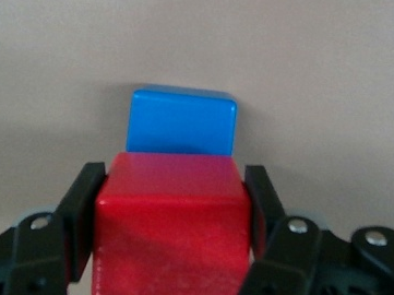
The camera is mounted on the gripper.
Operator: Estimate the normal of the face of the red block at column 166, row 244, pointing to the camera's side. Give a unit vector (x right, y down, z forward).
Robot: (0.06, 0.30, -0.95)
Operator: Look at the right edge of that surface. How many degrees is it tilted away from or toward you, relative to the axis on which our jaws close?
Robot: 4 degrees away from me
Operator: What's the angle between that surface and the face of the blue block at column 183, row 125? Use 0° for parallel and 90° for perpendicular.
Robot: 9 degrees
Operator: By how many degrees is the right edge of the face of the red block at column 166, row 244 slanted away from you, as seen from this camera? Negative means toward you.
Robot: 0
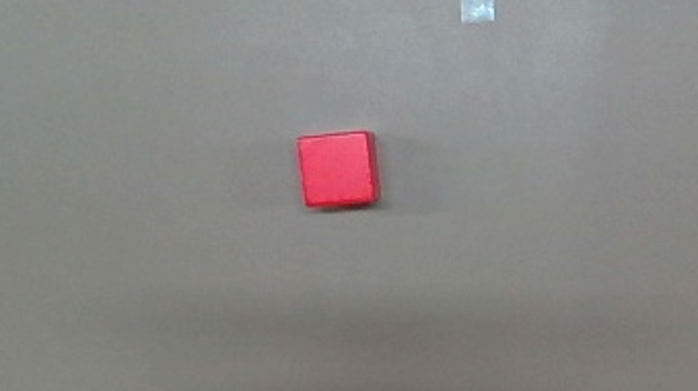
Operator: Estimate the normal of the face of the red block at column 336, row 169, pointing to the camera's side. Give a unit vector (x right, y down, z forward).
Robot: (-0.16, 0.11, -0.98)
